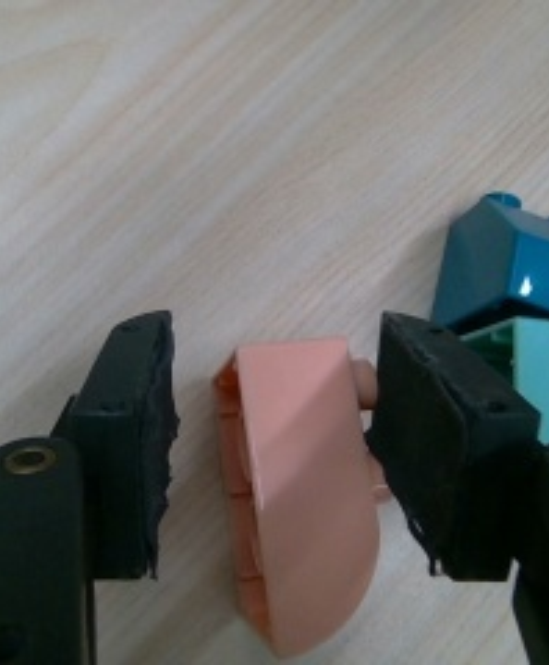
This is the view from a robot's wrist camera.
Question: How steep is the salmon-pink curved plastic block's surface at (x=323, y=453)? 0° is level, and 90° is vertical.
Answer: 1 degree.

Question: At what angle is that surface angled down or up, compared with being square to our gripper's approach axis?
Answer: 31 degrees up.

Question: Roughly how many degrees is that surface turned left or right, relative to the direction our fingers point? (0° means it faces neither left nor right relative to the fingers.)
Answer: 9 degrees right.

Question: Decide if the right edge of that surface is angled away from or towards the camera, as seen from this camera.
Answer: Away.

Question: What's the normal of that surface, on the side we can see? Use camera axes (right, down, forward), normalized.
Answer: x=0.22, y=-0.23, z=-0.95

